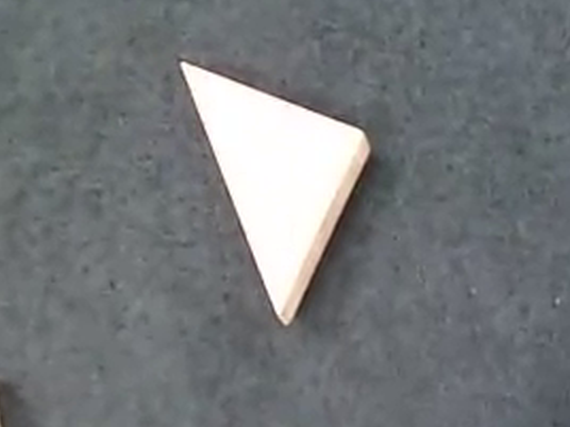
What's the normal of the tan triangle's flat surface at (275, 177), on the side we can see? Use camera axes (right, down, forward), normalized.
x=-0.29, y=-0.28, z=-0.91
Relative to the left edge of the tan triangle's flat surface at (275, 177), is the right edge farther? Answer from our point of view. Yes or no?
No.
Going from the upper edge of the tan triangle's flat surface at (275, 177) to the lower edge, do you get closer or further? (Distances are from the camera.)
Closer.
